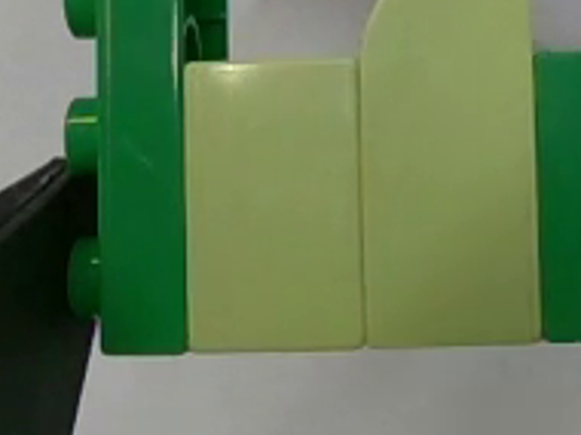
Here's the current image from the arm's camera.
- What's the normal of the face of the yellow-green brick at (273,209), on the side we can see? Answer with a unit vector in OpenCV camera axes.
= (-0.17, -0.01, -0.99)
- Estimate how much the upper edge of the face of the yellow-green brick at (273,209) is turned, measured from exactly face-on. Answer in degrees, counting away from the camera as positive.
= 1
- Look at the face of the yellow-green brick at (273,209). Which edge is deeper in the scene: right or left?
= the left edge
